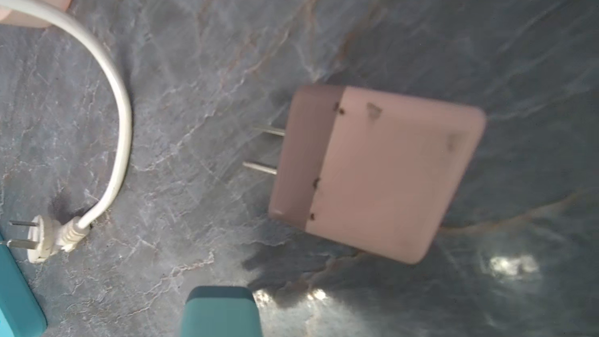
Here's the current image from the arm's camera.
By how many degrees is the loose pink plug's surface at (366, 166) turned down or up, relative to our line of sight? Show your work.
Normal (right, down, forward): (-0.21, 0.08, -0.97)
Result: Down by 5°
